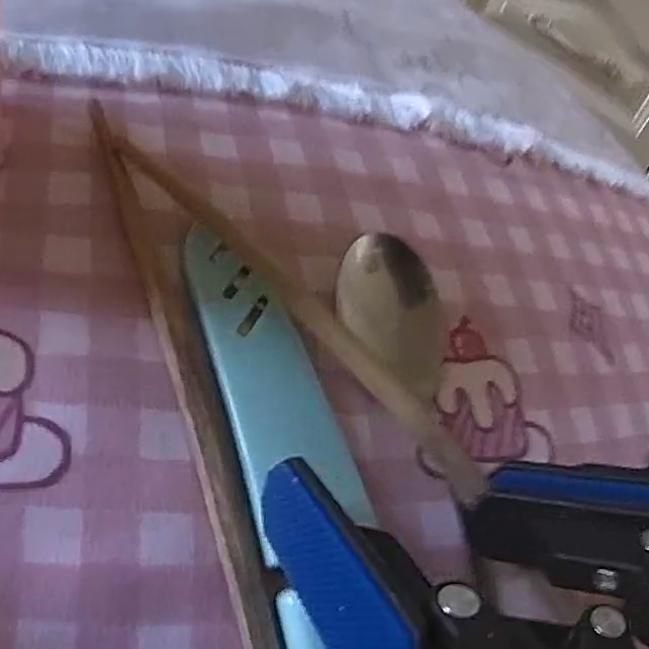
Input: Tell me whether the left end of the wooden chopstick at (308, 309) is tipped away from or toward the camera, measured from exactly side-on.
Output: Away
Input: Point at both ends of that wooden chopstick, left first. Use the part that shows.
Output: (115, 135) and (482, 498)
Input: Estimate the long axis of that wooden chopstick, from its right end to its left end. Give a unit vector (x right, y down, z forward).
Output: [-0.70, -0.67, 0.25]
